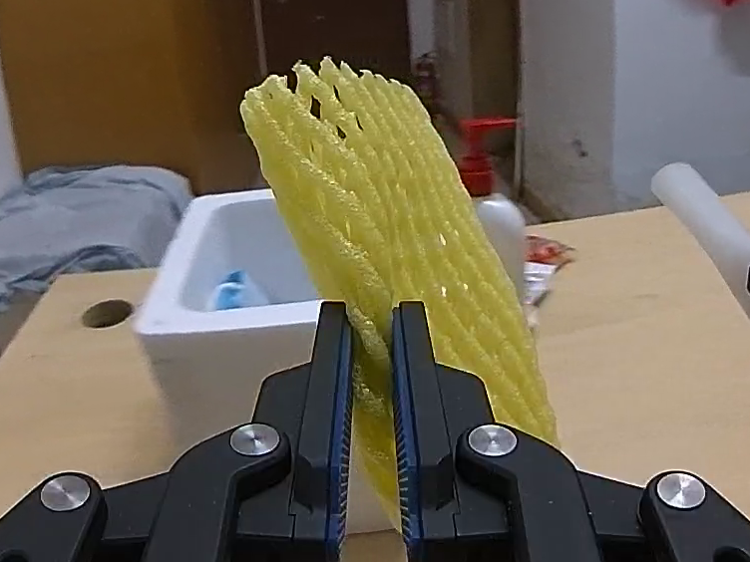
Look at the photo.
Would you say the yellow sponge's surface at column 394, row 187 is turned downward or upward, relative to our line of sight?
upward
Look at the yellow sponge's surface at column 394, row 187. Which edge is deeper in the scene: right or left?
the right edge
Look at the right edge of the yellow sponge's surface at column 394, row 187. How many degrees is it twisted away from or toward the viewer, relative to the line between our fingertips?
36 degrees away from the viewer
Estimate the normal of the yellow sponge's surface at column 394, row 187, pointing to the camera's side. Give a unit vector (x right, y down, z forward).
x=0.60, y=-0.36, z=-0.71
